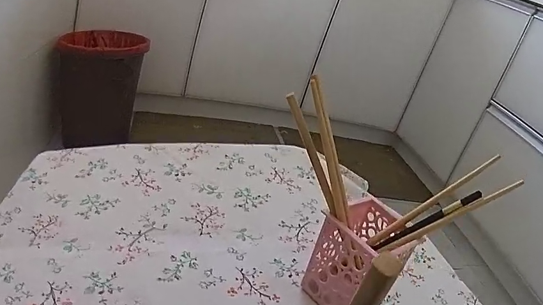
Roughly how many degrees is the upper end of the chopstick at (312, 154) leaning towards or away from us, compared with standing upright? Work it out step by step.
Ends: upper (289, 93); lower (335, 214)
Axis, lower to upper (right, down, forward): x=-0.38, y=-0.89, z=-0.25
Up: x=0.24, y=-0.87, z=-0.44
Result: Away by 3°.
